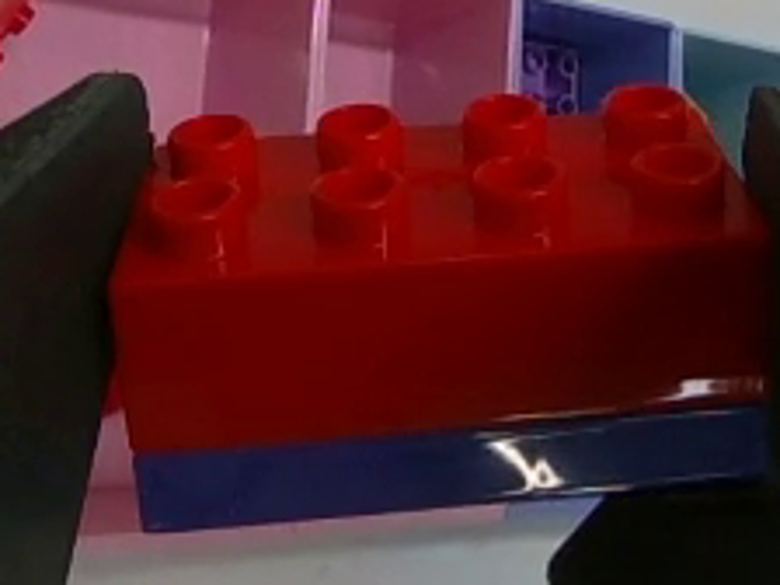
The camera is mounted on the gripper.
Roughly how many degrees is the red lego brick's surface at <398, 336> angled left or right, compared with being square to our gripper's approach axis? right by 6 degrees
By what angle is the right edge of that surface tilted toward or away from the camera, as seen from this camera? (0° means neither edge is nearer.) away by 1 degree
